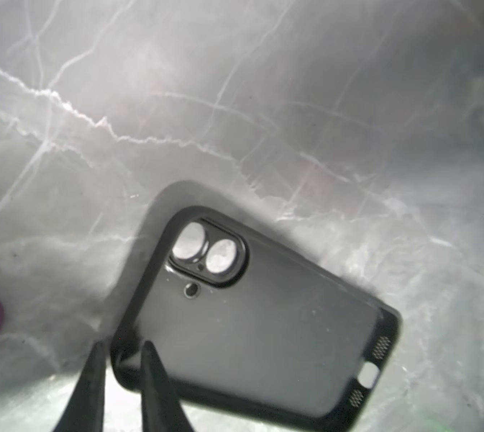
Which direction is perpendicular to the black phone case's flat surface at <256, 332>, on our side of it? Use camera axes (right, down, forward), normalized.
[0.63, 0.15, -0.76]
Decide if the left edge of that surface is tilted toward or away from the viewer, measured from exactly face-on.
Toward the viewer
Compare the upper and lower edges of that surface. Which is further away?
The lower edge
